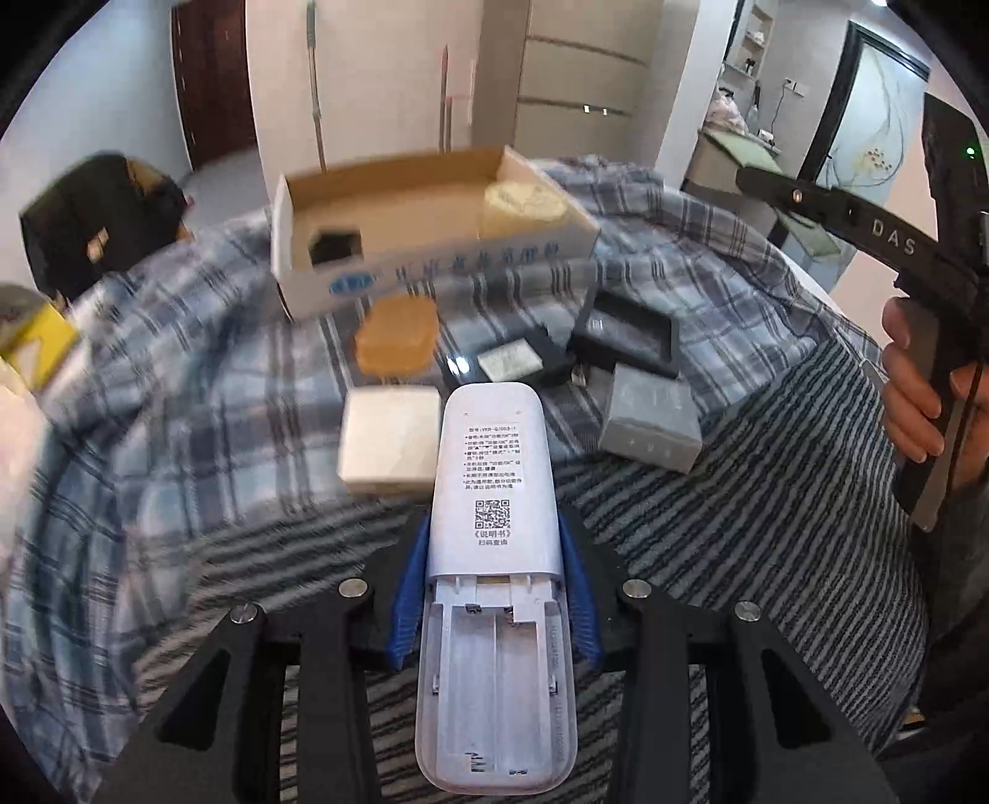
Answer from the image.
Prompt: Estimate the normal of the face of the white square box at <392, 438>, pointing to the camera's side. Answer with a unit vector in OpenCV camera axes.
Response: [0.10, -0.58, -0.81]

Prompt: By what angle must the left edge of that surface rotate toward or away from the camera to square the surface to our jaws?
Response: turn it away from the camera by 5 deg

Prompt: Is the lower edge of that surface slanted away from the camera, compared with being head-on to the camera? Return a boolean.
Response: false

